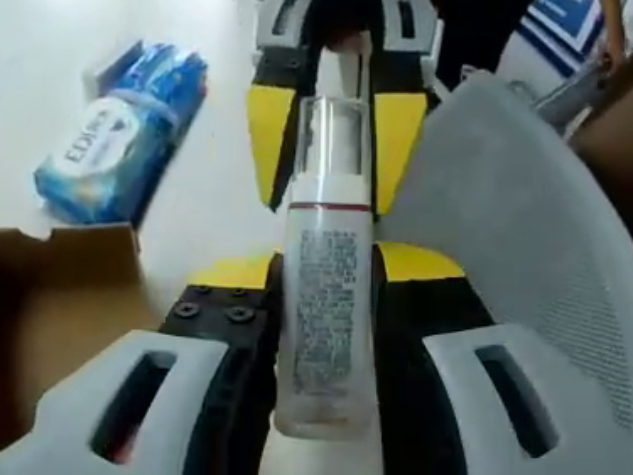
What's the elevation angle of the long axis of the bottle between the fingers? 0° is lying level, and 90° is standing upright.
25 degrees
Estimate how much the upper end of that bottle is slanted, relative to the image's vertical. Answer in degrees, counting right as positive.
3
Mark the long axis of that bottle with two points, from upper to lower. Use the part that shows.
(334, 97) and (317, 438)
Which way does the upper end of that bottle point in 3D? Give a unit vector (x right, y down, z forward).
(0.05, -0.99, 0.15)
